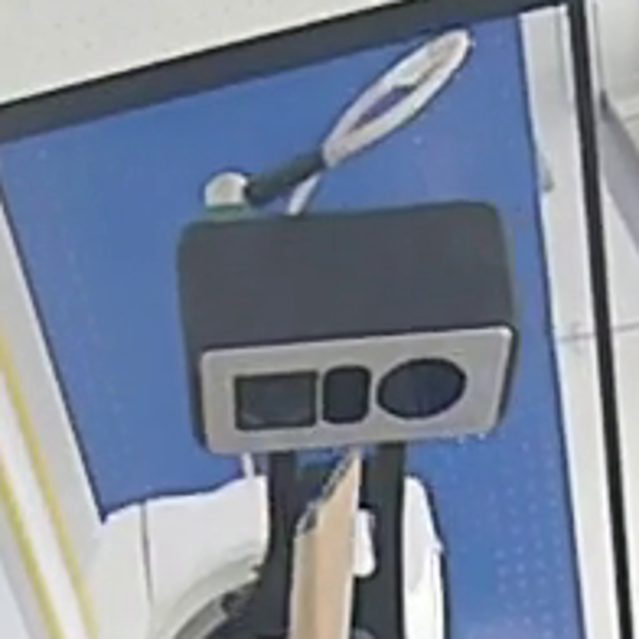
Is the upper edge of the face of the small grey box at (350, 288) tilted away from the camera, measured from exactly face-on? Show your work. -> Normal (right, down, forward): (0.00, -0.59, -0.81)
Result: yes
